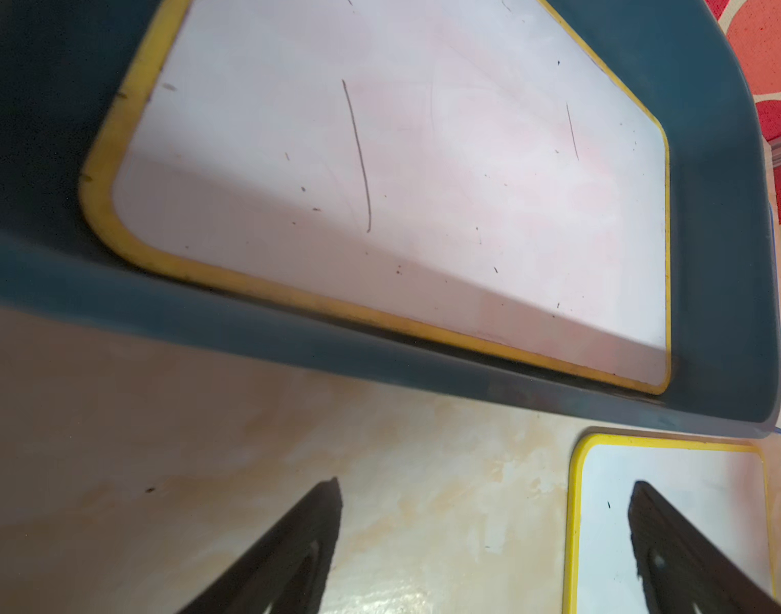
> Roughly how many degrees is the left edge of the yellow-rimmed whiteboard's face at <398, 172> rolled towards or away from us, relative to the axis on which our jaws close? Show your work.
Normal (right, down, forward): x=0.35, y=-0.11, z=-0.93
Line between the fingertips: x=0.96, y=0.00, z=-0.27
Result: 36 deg towards
